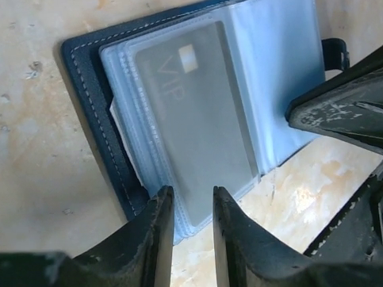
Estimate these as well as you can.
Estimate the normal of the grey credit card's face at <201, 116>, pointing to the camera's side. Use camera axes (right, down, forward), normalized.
(0.66, 0.08, -0.75)
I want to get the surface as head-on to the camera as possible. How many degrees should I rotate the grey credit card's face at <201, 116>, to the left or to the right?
turn it 43° left
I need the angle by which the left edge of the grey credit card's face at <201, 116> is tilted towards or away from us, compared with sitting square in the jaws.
41° towards
